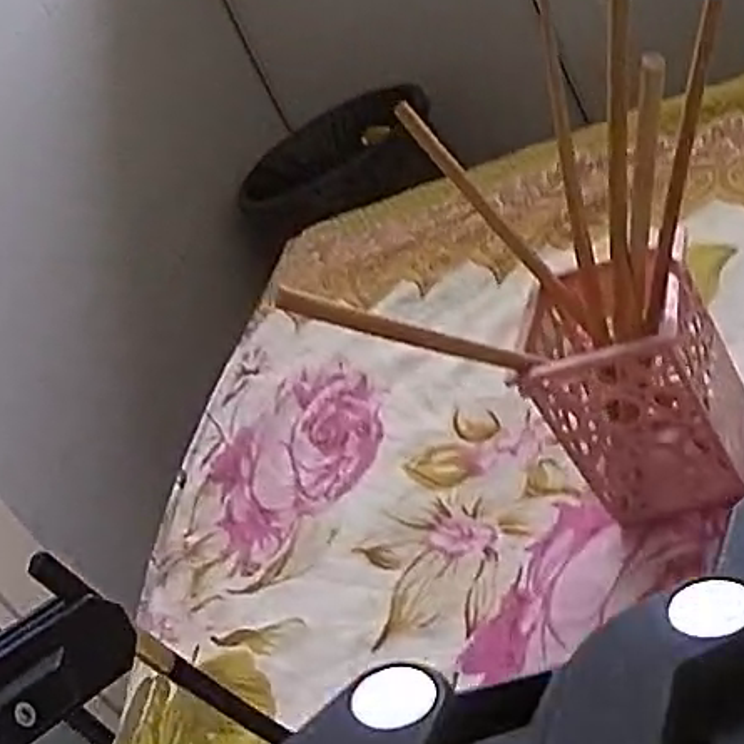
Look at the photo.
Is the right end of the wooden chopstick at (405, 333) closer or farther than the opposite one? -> farther
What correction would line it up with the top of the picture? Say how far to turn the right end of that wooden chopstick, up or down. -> turn it up by 15 degrees
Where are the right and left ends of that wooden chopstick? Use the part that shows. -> (538, 366) and (274, 297)
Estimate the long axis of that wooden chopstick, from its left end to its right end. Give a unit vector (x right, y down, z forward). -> x=0.87, y=0.18, z=0.46
